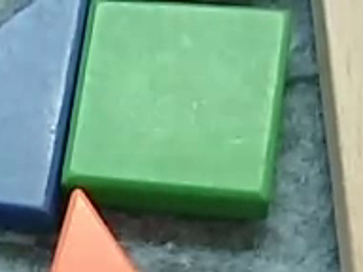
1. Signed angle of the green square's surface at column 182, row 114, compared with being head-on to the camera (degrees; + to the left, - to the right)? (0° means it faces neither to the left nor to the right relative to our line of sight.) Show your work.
Normal (right, down, forward): (0.01, -0.49, -0.87)
Result: -1
